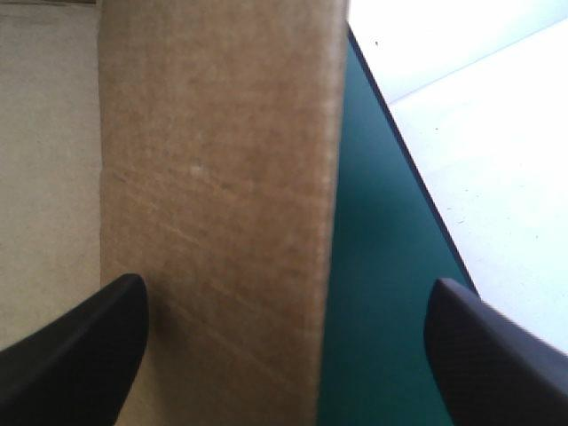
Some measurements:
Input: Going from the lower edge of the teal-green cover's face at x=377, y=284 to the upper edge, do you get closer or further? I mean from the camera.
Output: closer
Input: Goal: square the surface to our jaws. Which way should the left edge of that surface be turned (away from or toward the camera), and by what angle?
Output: 0°
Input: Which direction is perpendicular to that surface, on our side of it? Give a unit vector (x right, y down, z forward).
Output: x=0.00, y=0.23, z=-0.97
